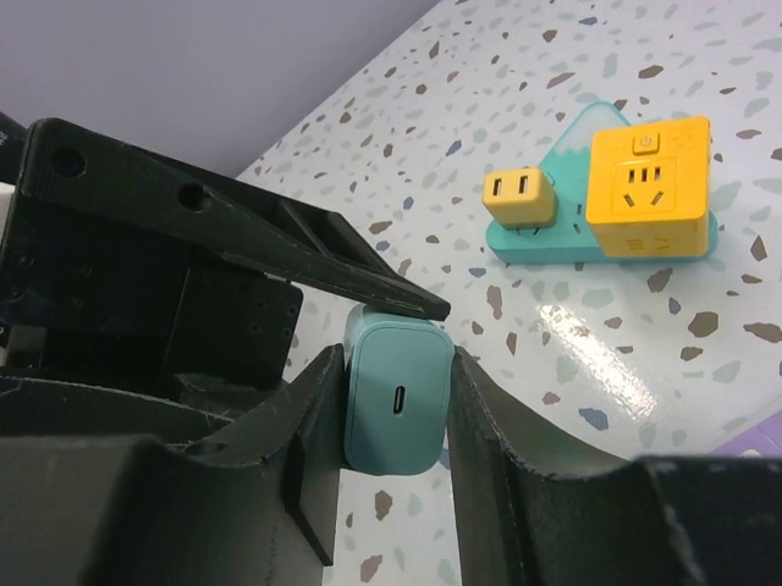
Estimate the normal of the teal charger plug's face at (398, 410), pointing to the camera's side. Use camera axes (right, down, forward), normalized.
(0.08, 0.05, -0.99)
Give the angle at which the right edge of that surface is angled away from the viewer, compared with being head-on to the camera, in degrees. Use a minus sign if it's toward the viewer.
6
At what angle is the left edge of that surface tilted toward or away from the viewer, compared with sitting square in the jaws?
Toward by 6 degrees.
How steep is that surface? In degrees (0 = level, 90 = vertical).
48 degrees.
